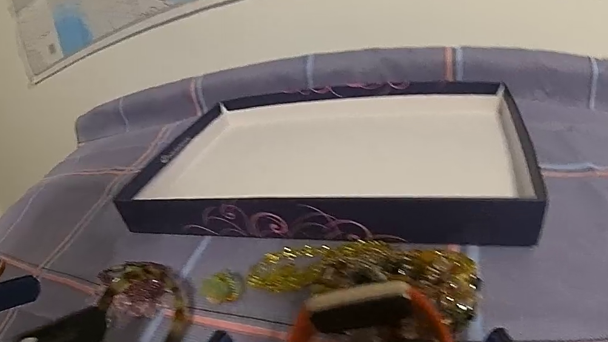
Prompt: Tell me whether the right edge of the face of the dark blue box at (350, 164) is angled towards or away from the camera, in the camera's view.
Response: Towards the camera

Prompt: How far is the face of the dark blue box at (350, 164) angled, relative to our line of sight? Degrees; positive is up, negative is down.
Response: 58

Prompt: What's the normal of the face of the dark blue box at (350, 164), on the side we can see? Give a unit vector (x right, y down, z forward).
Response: x=-0.23, y=-0.83, z=-0.52

